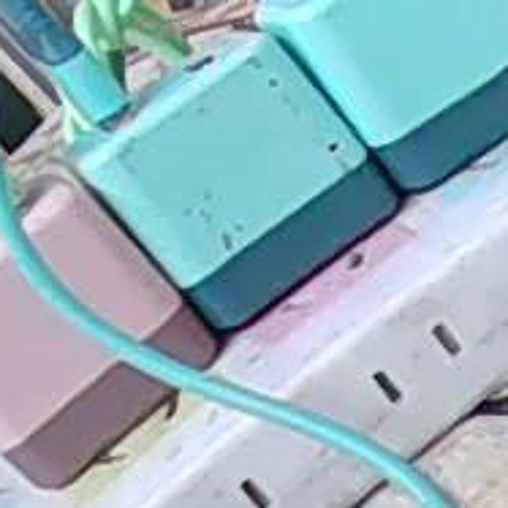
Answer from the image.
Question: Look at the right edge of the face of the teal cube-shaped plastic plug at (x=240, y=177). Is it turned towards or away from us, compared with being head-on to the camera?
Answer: Away

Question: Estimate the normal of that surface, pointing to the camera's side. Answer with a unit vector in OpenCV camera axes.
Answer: [0.32, 0.14, -0.94]

